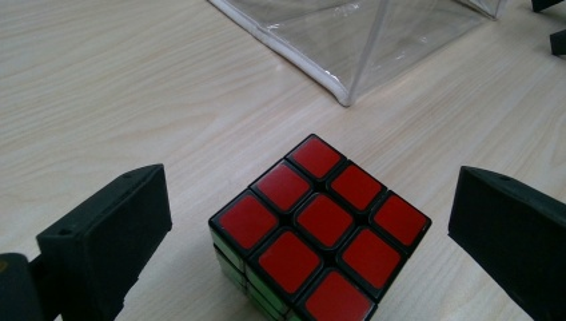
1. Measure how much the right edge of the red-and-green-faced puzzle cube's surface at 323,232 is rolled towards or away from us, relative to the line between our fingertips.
3 degrees away.
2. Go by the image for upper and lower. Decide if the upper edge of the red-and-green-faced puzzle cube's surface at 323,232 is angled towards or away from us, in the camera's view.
Away.
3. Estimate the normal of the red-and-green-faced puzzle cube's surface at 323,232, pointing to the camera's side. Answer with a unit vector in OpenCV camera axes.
(0.05, -0.54, -0.84)
